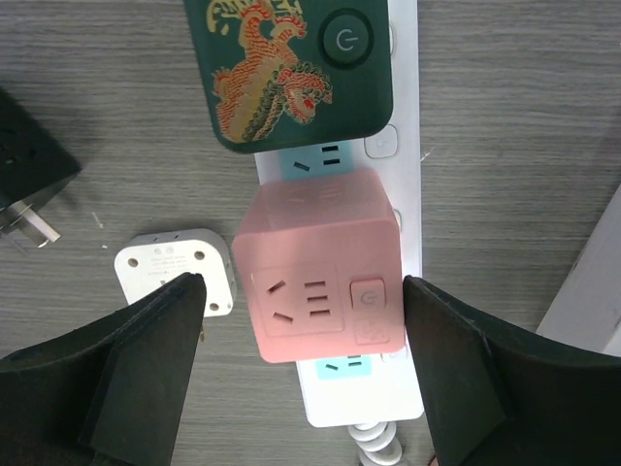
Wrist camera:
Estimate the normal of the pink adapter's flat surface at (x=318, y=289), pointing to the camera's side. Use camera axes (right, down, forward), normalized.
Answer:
[-0.03, 0.40, -0.92]
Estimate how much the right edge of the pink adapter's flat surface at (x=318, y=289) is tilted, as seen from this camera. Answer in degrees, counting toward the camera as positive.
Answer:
1
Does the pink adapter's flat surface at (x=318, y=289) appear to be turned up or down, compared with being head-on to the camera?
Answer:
down
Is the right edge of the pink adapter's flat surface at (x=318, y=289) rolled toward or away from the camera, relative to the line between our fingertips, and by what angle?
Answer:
2 deg toward the camera
